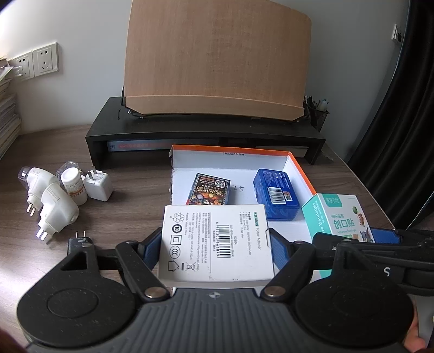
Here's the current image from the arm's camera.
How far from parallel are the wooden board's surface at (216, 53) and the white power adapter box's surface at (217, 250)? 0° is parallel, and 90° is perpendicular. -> 66°
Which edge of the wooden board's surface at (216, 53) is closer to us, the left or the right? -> left
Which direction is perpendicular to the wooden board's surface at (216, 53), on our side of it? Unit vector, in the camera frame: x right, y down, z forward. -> [0.24, 0.44, -0.86]
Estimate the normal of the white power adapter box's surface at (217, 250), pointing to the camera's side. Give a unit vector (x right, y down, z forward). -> [0.01, -0.62, -0.79]
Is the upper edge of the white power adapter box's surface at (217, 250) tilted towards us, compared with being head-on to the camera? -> no
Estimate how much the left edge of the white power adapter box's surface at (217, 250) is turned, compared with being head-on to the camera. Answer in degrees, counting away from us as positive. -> -1
